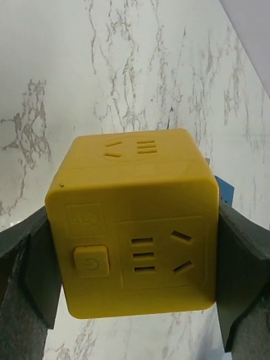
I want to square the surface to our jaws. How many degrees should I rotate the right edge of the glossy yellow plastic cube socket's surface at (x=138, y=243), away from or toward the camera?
turn it 2° toward the camera
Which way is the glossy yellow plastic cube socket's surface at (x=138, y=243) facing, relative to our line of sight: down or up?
down
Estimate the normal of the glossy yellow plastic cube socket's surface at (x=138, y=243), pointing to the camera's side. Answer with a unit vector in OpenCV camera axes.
x=0.02, y=0.36, z=-0.93
